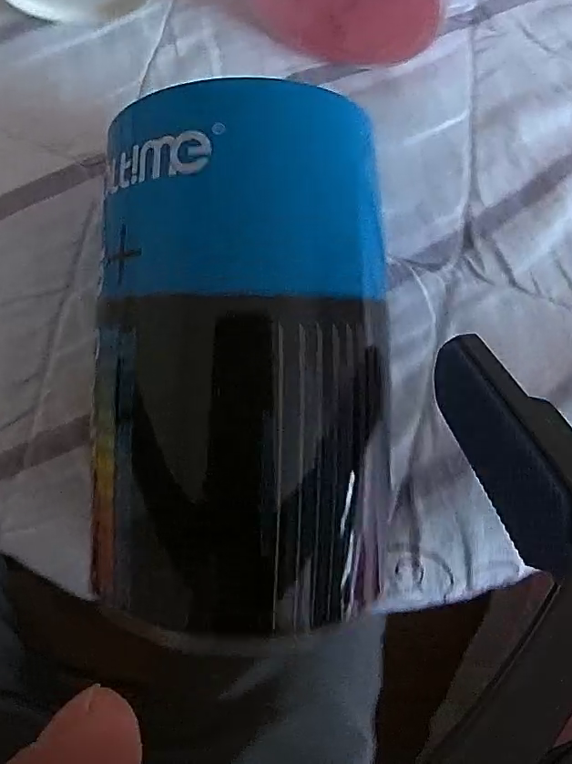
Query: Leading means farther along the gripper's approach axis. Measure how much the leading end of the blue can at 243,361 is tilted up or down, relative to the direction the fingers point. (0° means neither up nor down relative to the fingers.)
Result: Up by 54°.
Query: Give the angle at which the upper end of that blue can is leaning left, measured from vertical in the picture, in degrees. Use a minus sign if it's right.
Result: 0
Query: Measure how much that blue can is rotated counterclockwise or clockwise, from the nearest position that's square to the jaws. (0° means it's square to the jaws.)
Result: Clockwise by 1°.
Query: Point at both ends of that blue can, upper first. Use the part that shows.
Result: 239,78 and 239,639
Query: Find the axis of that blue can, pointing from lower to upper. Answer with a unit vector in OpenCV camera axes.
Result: [-0.02, -1.00, -0.01]
